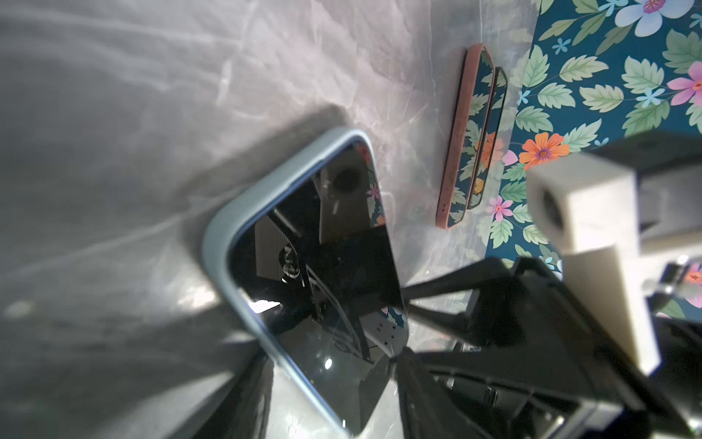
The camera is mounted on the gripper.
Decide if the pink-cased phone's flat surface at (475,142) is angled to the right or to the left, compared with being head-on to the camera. to the right
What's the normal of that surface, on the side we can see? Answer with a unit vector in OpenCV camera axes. [0.78, 0.22, -0.58]
